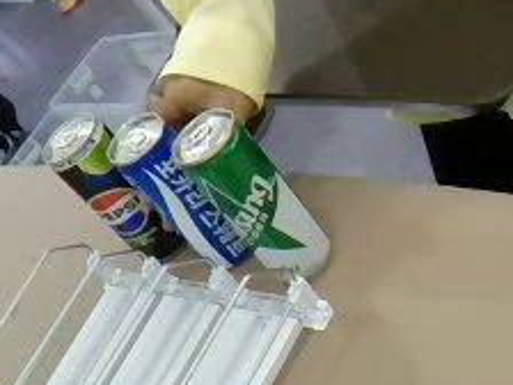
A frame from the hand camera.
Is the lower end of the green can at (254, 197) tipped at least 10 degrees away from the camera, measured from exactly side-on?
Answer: yes
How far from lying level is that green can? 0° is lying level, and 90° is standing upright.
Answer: 79 degrees
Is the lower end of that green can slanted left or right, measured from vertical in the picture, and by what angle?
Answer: 39 degrees right
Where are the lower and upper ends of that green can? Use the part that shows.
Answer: (314, 274) and (191, 122)
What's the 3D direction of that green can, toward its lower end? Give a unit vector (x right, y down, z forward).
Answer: [0.57, 0.71, 0.42]
